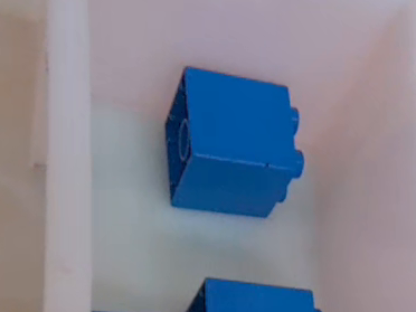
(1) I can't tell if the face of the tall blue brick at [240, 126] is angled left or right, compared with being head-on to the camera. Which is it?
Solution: right
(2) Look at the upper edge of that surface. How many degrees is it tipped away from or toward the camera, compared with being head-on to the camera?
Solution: 34 deg away
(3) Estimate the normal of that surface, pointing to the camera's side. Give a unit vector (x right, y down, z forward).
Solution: [0.27, -0.51, -0.81]
